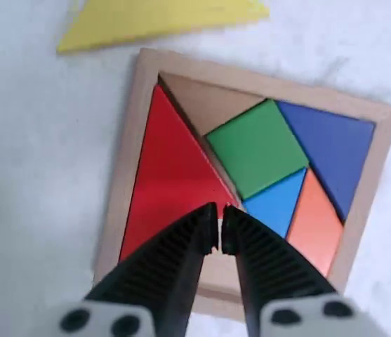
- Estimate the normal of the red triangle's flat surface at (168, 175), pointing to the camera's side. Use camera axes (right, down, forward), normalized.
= (-0.18, 0.14, -0.97)
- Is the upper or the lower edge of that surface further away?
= lower
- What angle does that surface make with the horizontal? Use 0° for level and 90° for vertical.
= 5°
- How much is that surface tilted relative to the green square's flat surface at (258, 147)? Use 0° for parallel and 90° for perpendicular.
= 4°
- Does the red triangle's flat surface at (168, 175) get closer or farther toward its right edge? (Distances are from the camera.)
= closer
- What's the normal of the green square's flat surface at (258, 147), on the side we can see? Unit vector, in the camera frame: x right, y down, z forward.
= (-0.12, 0.11, -0.99)
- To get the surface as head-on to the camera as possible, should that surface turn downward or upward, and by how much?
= turn it up by 2°
